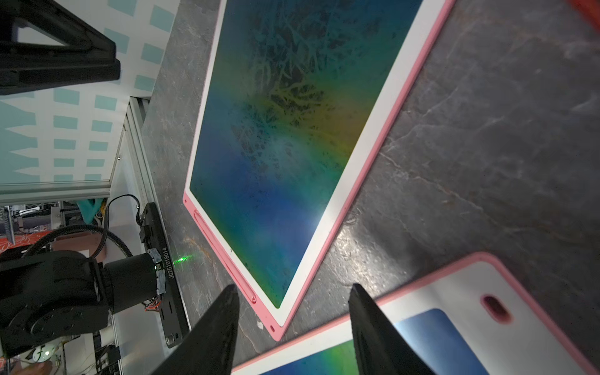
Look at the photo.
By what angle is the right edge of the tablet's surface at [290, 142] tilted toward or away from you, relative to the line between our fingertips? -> 39 degrees toward me
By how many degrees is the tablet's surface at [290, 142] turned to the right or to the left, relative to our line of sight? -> 41 degrees to the left
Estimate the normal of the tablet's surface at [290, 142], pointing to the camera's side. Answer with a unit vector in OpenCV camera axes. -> x=-0.62, y=0.06, z=-0.78
